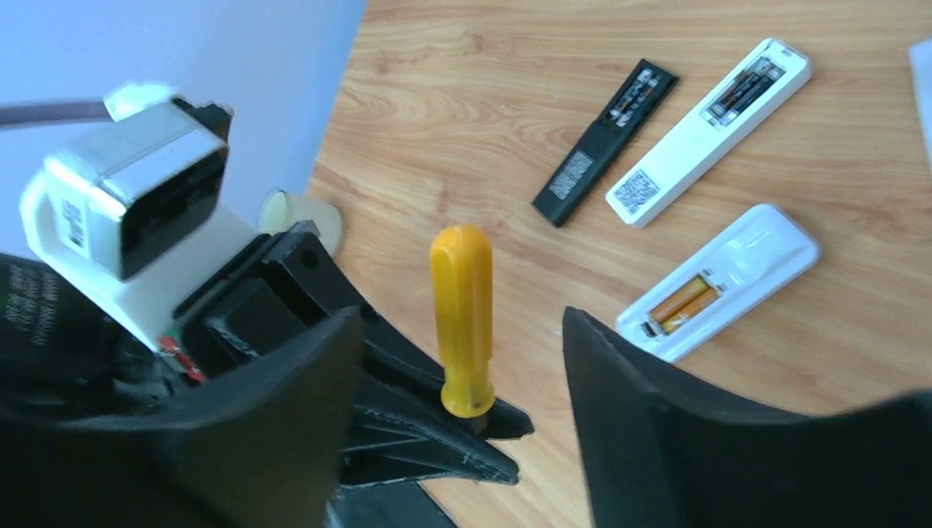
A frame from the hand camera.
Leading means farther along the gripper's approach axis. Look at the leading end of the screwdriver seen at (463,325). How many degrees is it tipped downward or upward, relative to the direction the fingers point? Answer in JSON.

{"direction": "up", "degrees": 74}

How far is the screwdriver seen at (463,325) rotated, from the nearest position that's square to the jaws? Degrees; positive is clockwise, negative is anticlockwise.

-1

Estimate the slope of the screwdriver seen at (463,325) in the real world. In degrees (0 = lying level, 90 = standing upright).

34°

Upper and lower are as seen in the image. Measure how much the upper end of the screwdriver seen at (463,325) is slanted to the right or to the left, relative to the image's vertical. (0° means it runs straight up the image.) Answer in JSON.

{"direction": "left", "degrees": 3}

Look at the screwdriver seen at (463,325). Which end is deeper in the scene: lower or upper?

the lower end

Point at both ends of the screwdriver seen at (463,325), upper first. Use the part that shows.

(458,225) and (468,432)

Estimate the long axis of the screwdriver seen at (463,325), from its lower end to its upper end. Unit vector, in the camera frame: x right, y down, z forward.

(-0.03, -0.82, -0.56)

